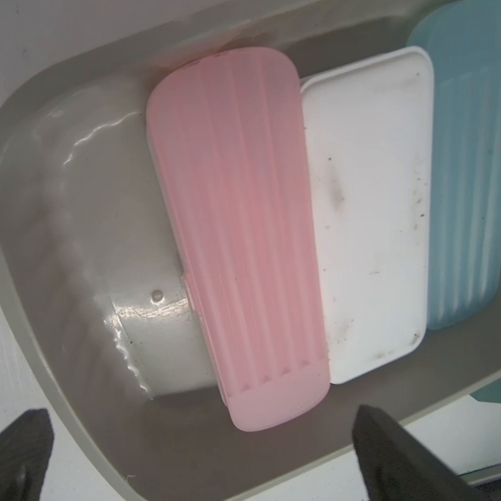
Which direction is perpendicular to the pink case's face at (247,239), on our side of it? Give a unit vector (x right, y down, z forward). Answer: [0.43, 0.38, -0.82]
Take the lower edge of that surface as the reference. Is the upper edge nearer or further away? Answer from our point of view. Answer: nearer
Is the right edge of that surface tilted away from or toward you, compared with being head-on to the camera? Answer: away
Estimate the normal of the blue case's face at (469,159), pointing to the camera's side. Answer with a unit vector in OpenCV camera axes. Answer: [0.42, 0.39, -0.82]
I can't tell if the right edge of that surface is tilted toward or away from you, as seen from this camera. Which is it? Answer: away
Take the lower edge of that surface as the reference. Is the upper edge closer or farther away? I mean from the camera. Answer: closer
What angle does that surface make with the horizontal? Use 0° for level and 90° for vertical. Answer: 1°
